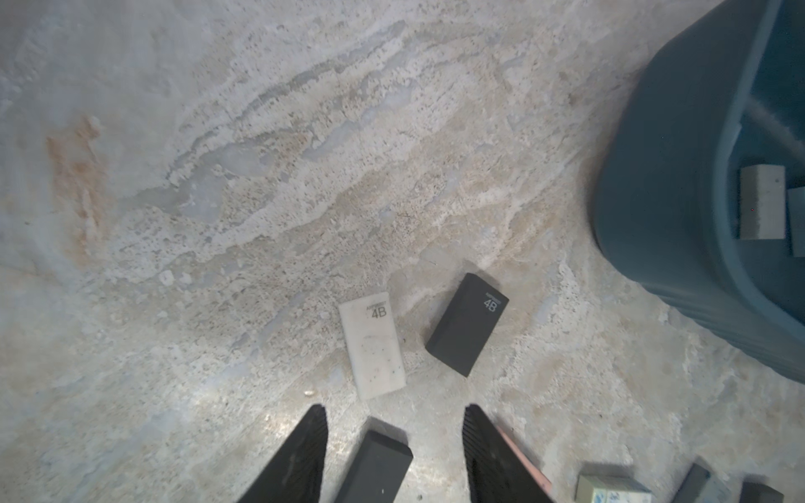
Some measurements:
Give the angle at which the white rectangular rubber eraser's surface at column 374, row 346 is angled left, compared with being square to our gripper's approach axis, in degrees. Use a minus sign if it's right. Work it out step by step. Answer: Normal (right, down, forward): x=0.21, y=0.01, z=-0.98
Fingers: x=-0.02, y=-0.44, z=0.90
Result: -12
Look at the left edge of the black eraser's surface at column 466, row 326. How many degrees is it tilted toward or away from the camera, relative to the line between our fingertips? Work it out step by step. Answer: Normal (right, down, forward): x=0.20, y=0.01, z=-0.98
Line between the fingertips: x=1.00, y=0.00, z=0.02
Result: 10° toward
